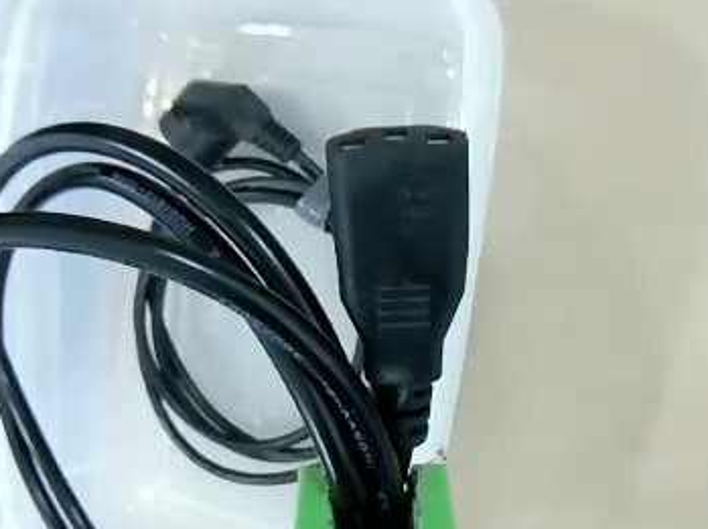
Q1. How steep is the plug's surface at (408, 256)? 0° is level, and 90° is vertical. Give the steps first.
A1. Normal (right, down, forward): (-0.05, 0.31, -0.95)
Up: (-0.31, 0.14, -0.94)
Result: 18°

